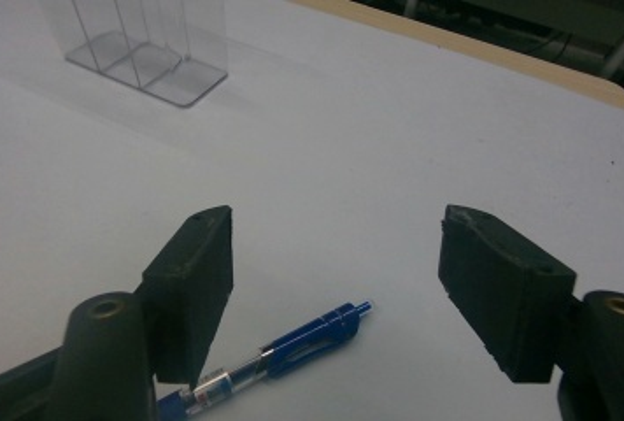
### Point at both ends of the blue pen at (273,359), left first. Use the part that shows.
(160,418) and (372,307)

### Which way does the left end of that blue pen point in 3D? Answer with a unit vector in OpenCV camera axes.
x=-0.86, y=0.33, z=-0.38

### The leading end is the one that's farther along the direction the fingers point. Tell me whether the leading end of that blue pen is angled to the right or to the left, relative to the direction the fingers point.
to the right

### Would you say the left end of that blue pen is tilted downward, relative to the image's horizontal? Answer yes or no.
yes

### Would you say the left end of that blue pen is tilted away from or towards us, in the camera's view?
towards us

